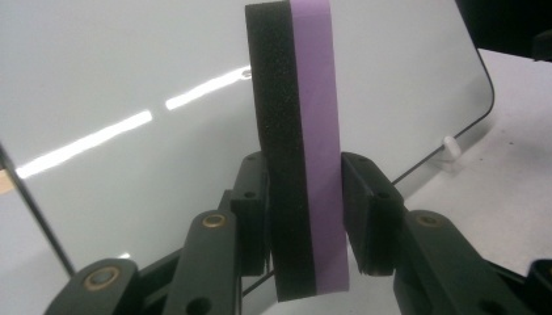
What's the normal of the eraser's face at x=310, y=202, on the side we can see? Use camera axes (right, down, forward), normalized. (0.07, 0.12, -0.99)
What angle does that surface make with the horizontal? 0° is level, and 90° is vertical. 56 degrees
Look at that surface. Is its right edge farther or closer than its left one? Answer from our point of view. Farther
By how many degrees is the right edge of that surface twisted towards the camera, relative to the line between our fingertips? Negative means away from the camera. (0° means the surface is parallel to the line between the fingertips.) -5
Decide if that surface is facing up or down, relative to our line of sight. Down
